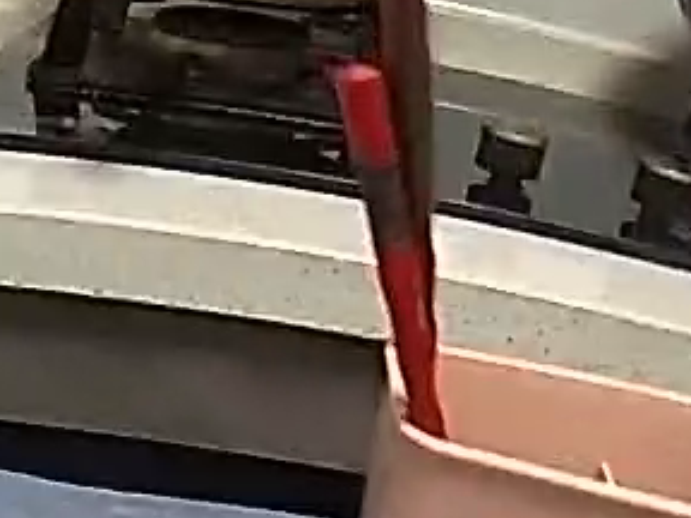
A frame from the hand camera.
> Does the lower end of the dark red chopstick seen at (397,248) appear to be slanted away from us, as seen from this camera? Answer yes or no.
Yes
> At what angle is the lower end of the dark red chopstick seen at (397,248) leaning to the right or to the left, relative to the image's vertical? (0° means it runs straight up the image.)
12 degrees right
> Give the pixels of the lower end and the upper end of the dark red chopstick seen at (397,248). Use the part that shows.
(434,438) and (357,60)
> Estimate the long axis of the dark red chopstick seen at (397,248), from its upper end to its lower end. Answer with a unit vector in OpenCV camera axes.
x=0.19, y=0.91, z=0.37
